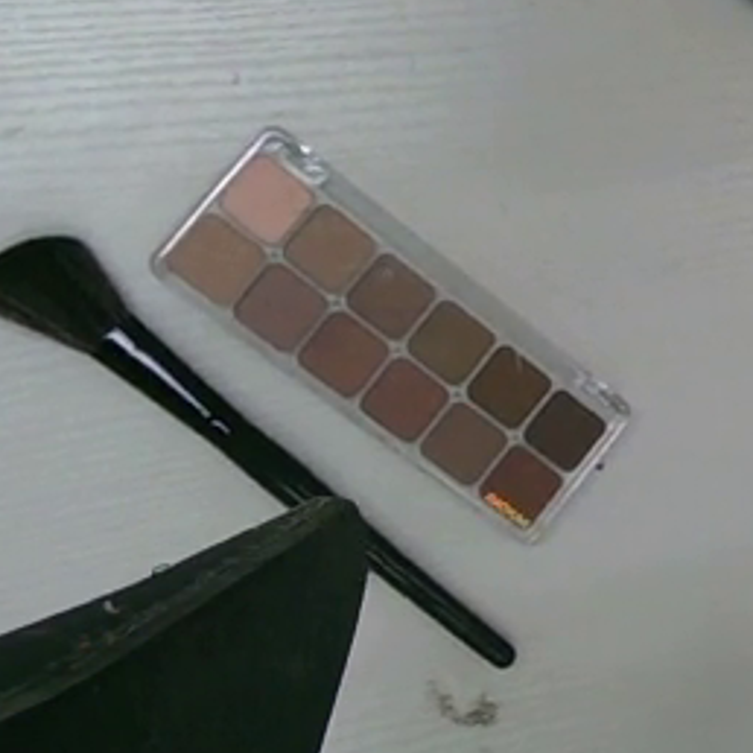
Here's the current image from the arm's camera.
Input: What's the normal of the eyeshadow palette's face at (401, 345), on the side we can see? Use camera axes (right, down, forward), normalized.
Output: [-0.02, 0.04, -1.00]
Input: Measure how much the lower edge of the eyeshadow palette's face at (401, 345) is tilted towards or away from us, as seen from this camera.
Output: 1° away
